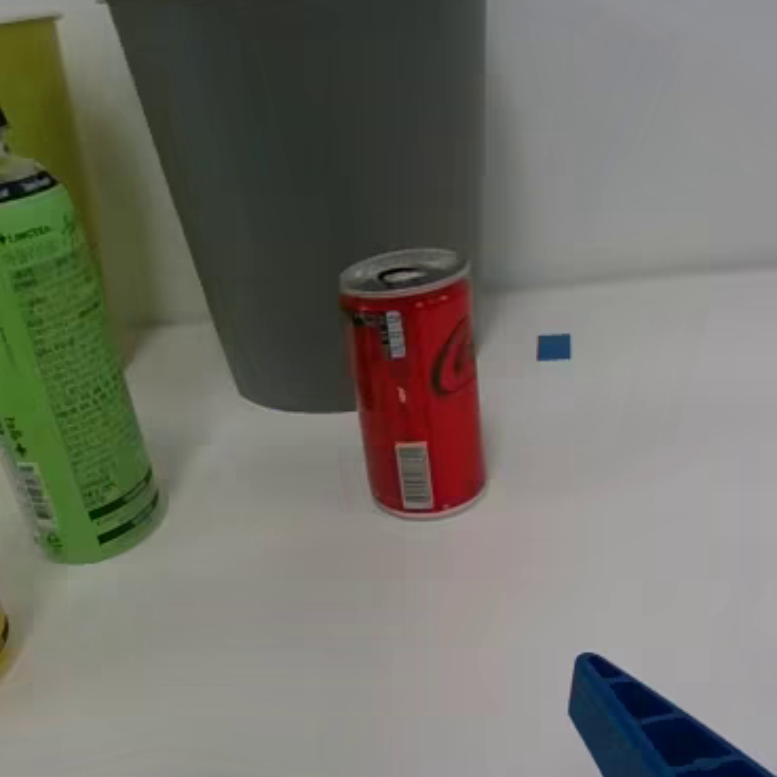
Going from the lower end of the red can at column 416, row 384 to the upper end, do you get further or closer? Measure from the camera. Closer
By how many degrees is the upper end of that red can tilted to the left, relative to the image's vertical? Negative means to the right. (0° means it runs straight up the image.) 4
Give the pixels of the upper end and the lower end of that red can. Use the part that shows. column 407, row 249 and column 424, row 516
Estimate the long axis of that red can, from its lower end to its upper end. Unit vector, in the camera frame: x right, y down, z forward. [-0.08, -0.91, -0.40]
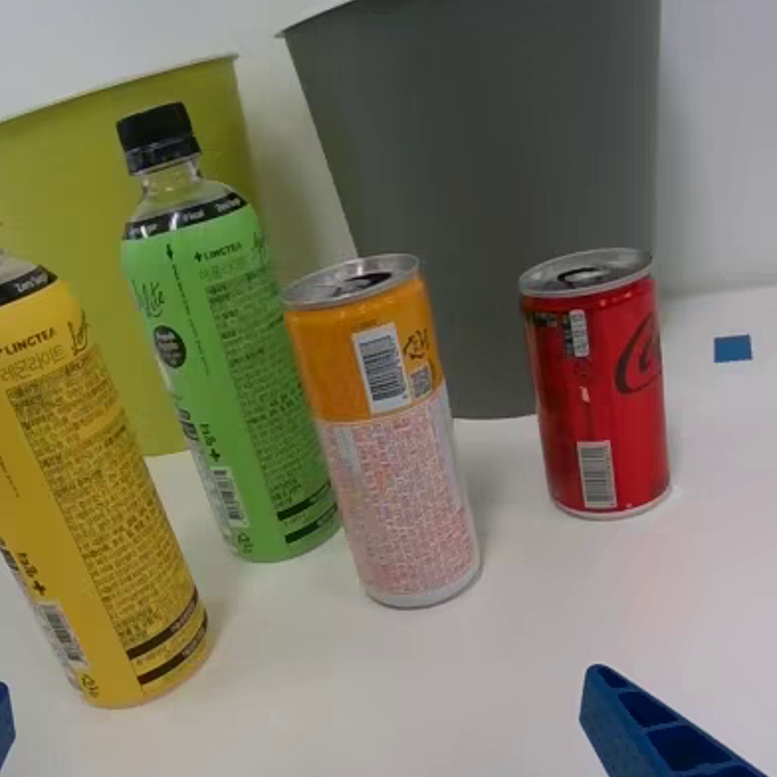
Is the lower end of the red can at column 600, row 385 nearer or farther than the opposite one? Farther
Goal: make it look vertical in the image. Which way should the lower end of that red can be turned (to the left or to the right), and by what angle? Turn it 7° left
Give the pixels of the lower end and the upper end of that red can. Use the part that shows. column 614, row 516 and column 584, row 252
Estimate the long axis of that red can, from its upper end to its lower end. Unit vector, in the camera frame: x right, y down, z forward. [0.22, 0.91, 0.35]
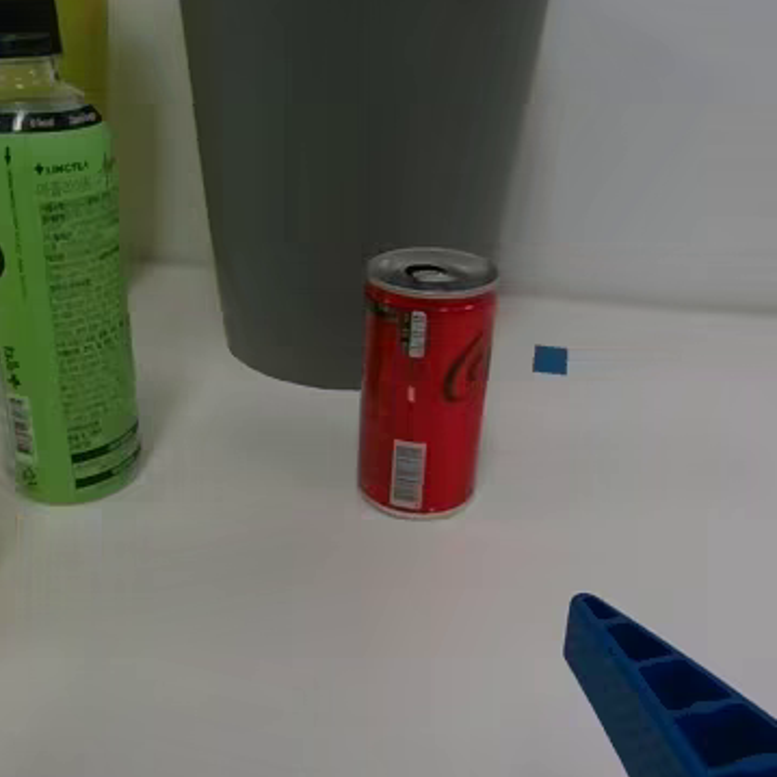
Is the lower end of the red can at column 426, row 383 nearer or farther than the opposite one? Farther
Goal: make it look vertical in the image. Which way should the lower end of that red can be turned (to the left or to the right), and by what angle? Turn it 6° right
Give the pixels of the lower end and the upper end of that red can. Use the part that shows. column 412, row 516 and column 440, row 250
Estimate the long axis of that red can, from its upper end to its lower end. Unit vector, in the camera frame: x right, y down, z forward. [-0.08, 0.89, 0.44]
